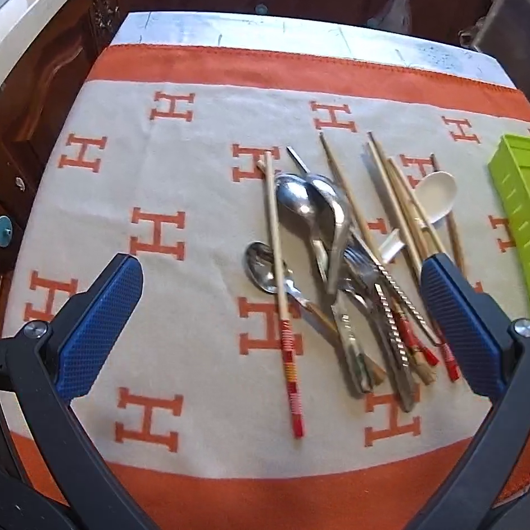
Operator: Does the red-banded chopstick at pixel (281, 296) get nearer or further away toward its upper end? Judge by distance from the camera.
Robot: further away
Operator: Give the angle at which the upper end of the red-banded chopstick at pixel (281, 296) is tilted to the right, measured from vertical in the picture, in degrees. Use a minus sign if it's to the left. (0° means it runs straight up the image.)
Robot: -6
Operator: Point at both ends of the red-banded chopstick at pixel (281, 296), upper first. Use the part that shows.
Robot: (266, 151) and (298, 438)
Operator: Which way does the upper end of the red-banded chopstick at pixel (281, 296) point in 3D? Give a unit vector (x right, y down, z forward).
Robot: [-0.08, -0.95, 0.29]
